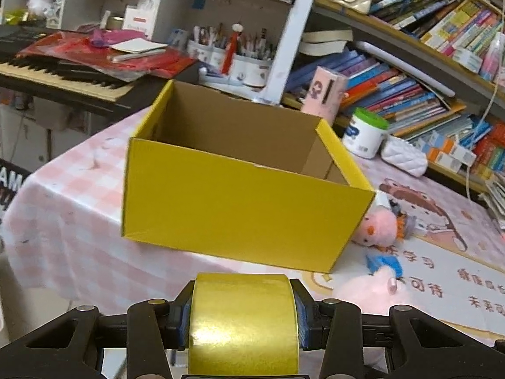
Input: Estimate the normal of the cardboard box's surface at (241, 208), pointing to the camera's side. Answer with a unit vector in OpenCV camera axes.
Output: x=0.06, y=0.55, z=-0.83
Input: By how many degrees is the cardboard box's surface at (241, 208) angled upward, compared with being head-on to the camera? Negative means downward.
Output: -37
